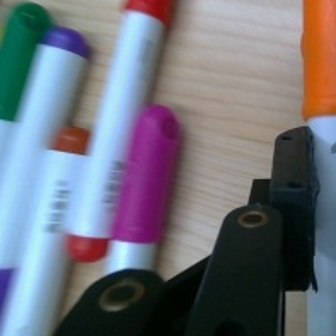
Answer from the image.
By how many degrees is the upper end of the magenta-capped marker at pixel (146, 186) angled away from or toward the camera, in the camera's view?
toward the camera by 3°
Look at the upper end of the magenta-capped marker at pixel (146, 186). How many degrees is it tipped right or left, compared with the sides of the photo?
right by 11°
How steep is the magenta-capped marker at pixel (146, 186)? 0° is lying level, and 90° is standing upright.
0°
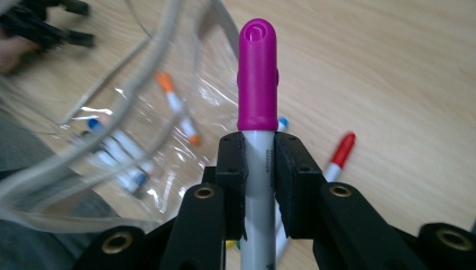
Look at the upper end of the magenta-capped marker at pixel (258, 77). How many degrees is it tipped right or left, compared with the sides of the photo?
left by 1°
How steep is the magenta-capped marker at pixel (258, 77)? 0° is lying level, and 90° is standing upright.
20°
